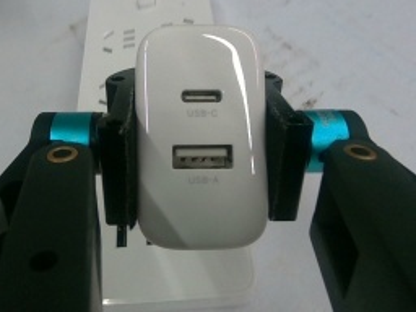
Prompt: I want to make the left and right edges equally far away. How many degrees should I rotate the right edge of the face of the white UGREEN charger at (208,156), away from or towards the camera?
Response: Turn it 3 deg towards the camera.

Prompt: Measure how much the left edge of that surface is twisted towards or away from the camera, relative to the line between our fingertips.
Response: 5 deg away.

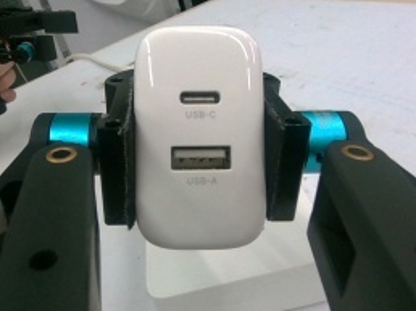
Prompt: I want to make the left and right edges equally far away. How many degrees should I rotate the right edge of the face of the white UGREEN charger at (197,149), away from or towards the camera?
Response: Turn it 1 deg towards the camera.

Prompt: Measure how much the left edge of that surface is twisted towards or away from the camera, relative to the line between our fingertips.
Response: 5 deg away.

